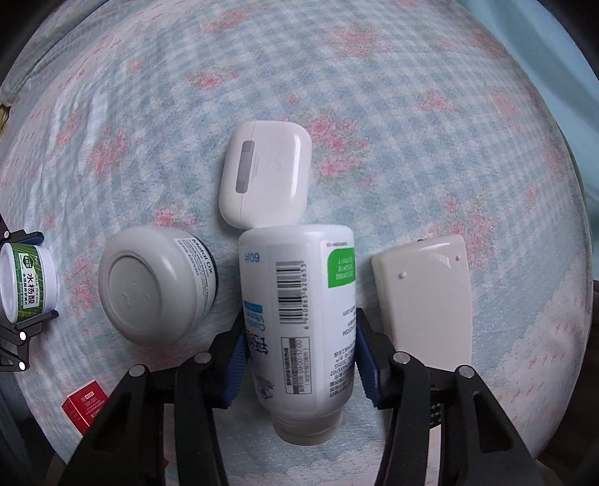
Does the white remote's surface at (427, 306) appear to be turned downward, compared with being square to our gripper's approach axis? Nope
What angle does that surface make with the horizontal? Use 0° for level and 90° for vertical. 2°
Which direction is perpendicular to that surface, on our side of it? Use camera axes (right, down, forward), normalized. x=0.05, y=-0.03, z=-1.00
